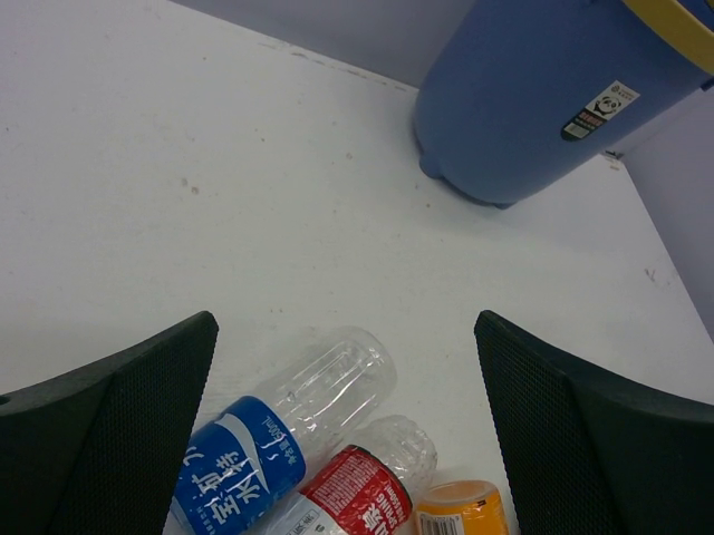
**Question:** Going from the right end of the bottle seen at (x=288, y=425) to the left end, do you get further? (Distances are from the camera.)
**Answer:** no

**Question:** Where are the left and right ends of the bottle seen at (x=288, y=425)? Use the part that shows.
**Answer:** (x=177, y=521) and (x=381, y=344)

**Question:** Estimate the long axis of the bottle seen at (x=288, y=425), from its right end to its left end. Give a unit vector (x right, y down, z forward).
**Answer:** [-0.60, 0.37, -0.71]

